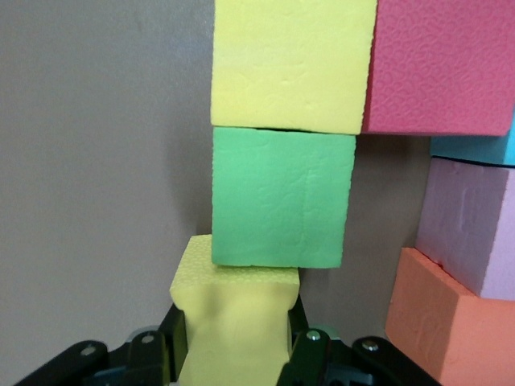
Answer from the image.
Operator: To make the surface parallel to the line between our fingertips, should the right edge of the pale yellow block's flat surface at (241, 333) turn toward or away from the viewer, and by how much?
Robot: Turn it 2° toward the viewer
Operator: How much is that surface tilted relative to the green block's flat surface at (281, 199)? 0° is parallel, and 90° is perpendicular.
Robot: 1°
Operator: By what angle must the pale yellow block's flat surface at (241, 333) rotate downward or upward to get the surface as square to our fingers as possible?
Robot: Turn it 6° up
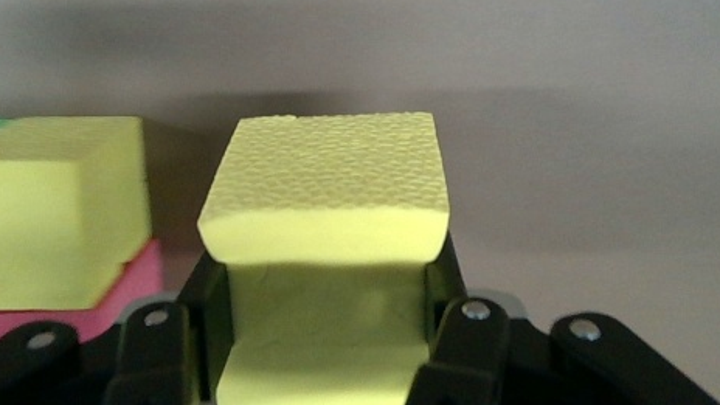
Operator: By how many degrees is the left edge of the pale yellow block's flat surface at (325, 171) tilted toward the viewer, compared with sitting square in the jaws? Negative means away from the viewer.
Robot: 1
